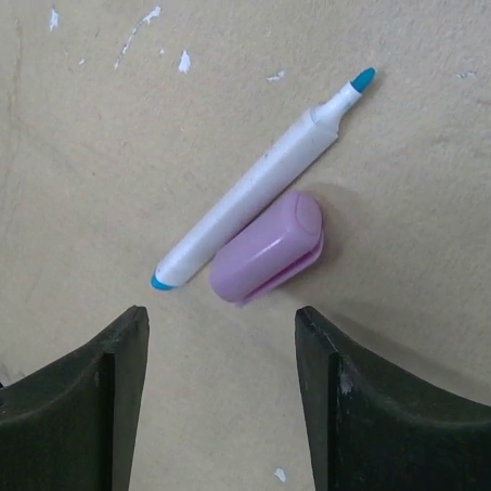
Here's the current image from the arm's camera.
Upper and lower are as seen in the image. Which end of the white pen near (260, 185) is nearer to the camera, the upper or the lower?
Upper.
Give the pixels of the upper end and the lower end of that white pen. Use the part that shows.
(374, 70) and (156, 289)
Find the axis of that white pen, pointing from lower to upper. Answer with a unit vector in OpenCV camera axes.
x=0.63, y=-0.58, z=-0.51
